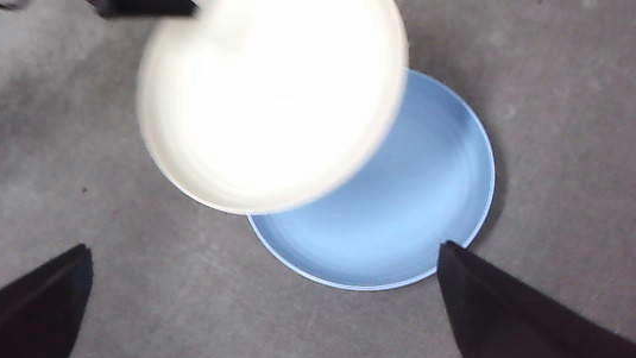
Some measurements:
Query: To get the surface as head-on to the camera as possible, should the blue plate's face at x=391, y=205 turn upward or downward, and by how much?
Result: turn it down by 23 deg
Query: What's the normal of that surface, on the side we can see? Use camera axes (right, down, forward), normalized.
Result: (-0.12, -0.43, -0.90)
